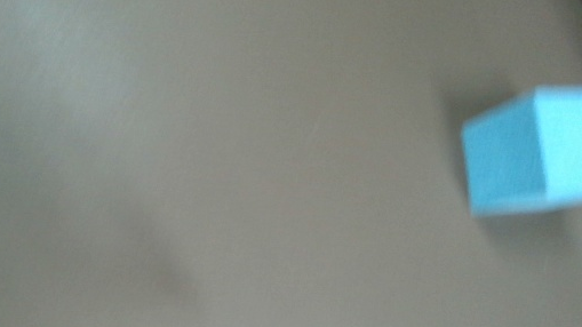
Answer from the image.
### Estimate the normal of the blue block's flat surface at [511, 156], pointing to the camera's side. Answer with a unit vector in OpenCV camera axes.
[-0.94, 0.00, -0.34]

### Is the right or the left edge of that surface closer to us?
Right

